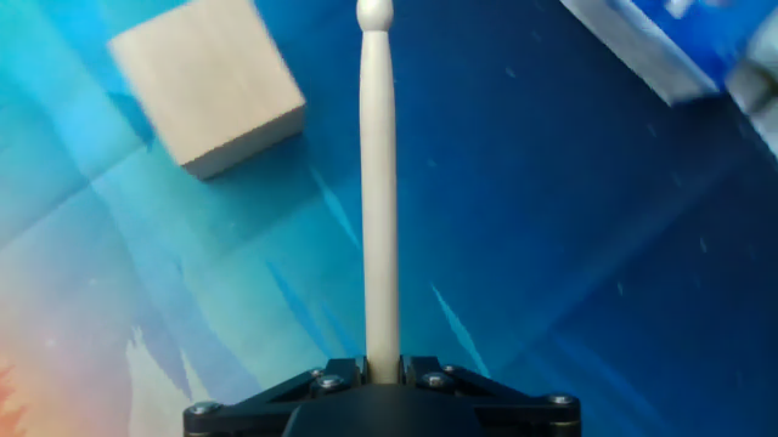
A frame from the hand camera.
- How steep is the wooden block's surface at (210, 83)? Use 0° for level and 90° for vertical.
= 1 degree
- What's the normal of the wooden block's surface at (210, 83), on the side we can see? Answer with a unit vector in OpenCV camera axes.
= x=0.11, y=0.01, z=-0.99
